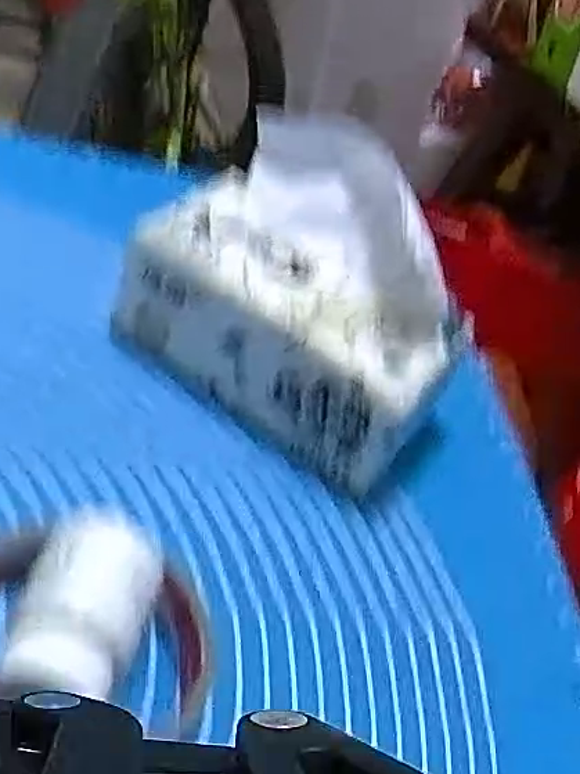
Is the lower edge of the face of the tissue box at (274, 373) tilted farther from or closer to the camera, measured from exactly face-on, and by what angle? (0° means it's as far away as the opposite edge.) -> 22 deg farther
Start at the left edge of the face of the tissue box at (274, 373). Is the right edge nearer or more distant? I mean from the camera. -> nearer
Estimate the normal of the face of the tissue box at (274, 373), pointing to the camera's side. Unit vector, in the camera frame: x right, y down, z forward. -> [-0.45, 0.34, -0.83]
